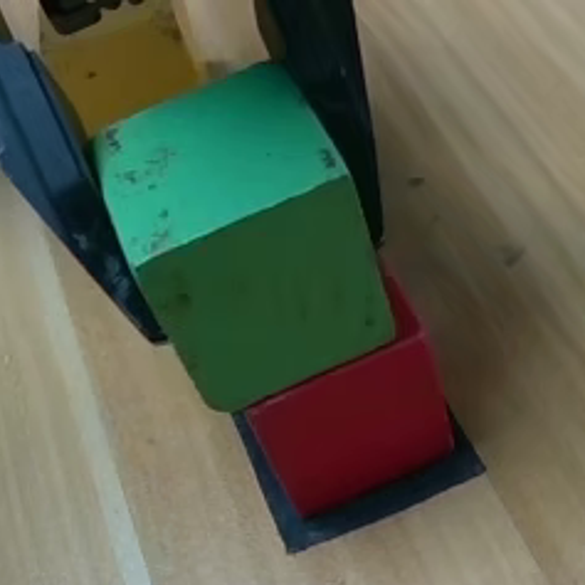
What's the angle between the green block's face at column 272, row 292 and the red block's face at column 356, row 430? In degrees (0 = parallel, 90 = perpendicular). 5°.
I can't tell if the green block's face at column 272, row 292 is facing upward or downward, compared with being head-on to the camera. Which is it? Down.
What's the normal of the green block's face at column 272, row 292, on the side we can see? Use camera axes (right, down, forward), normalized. [0.23, 0.52, -0.83]
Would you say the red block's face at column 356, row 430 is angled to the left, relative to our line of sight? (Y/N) N
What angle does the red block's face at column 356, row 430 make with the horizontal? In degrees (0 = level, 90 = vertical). 88°.
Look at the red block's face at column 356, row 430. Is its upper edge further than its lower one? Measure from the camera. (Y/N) N
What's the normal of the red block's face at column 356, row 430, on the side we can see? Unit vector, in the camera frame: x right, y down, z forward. [0.29, 0.55, -0.78]
